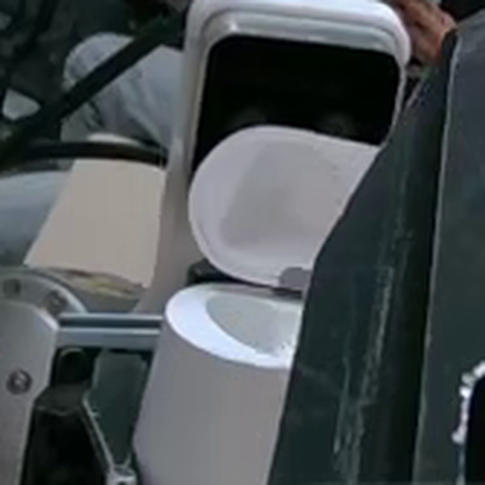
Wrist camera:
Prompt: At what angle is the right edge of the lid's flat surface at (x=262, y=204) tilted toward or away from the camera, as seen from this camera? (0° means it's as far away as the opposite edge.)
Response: toward by 8°

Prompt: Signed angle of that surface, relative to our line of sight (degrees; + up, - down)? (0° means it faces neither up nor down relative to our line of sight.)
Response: 23

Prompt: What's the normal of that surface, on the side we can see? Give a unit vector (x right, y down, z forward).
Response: [-0.15, -0.35, -0.92]

